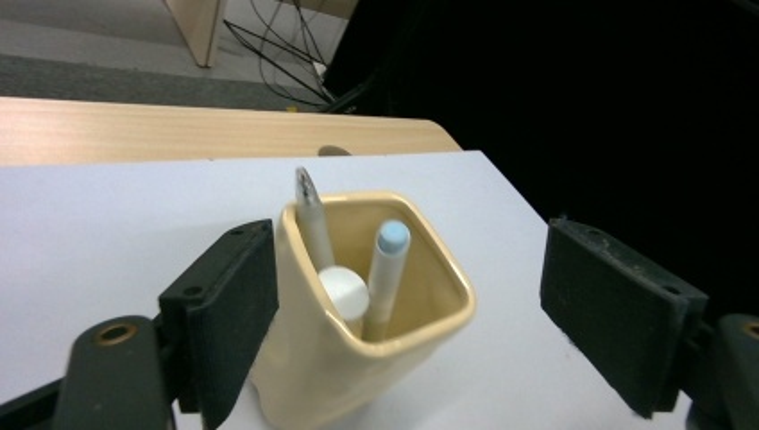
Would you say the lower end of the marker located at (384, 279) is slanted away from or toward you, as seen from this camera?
Away.
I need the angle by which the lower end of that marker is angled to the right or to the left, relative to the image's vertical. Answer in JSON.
{"direction": "left", "degrees": 10}
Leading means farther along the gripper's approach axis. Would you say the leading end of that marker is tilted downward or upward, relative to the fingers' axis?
Down.
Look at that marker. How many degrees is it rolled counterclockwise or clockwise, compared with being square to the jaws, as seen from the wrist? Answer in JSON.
{"direction": "CW", "degrees": 6}
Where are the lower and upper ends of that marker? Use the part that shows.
(373, 341) and (395, 219)
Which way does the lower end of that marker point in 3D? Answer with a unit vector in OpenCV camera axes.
(-0.10, 0.72, 0.68)
